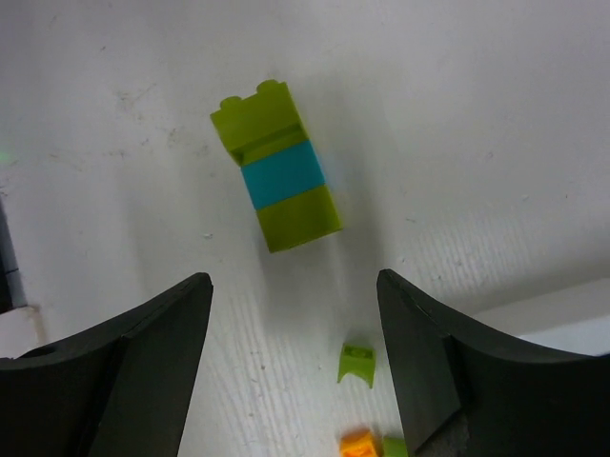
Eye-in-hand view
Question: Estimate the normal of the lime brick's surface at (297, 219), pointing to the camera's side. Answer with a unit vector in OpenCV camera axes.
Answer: [-0.16, 0.01, -0.99]

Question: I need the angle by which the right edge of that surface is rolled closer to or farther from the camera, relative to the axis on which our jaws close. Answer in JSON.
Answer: {"direction": "closer", "degrees": 9}

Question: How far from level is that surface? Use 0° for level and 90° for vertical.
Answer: 1 degree

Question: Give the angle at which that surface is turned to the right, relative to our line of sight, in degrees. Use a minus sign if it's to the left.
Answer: -10

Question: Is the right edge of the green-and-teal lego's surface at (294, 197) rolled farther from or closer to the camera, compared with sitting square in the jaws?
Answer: closer

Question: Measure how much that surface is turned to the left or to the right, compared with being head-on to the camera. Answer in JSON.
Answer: {"direction": "left", "degrees": 11}

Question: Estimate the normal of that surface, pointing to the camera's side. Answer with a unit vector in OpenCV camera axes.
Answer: [-0.16, 0.03, -0.99]

